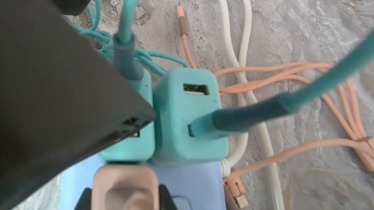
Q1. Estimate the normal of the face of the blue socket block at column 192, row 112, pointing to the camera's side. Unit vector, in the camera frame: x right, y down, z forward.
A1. (0.44, -0.28, -0.85)

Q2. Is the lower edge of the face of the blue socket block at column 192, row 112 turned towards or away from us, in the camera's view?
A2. towards

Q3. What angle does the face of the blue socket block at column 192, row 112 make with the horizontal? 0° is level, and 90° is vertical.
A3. 7 degrees

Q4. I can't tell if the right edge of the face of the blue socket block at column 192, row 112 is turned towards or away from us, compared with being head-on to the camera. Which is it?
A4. away

